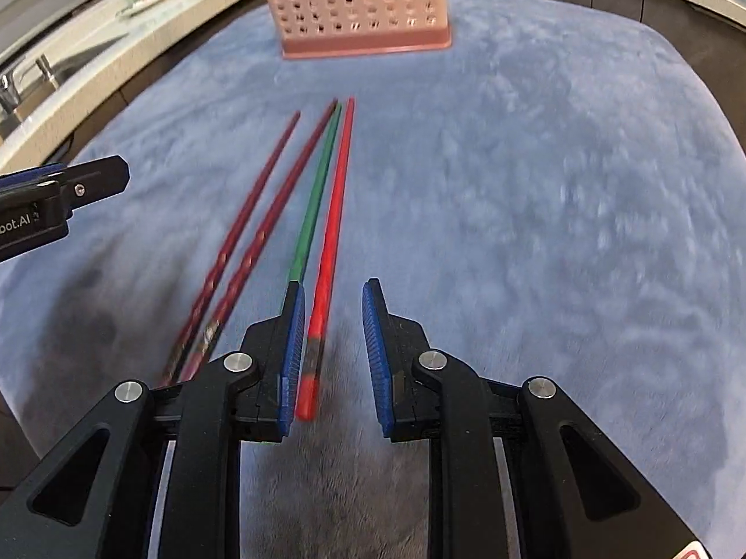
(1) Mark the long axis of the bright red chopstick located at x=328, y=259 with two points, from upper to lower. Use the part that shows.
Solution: x=352, y=97 and x=303, y=420
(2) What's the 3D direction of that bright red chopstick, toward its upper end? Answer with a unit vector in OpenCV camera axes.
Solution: (0.05, -0.87, 0.49)
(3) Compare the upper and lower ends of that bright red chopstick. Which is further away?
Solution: upper
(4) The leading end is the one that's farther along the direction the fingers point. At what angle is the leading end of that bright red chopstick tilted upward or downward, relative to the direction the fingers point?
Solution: up by 34°
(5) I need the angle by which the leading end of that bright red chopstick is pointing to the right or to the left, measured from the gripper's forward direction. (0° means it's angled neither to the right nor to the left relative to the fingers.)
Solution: right by 8°
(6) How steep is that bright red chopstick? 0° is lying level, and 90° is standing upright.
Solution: 1°
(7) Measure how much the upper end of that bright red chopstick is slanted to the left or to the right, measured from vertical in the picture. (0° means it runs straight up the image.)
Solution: right by 9°
